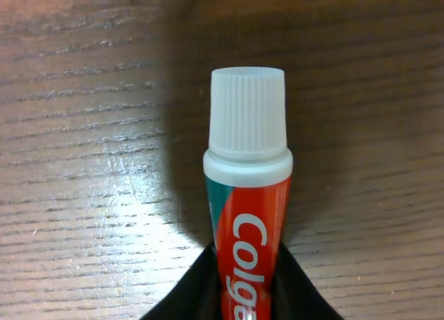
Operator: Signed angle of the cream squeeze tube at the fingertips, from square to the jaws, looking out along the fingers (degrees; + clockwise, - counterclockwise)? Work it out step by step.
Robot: Ends: upper [249, 67]; lower [243, 319]
Axis, lower to upper (right, down, forward): x=0.00, y=-0.98, z=-0.21
Fingers: x=0.08, y=-0.42, z=0.90
Result: 1
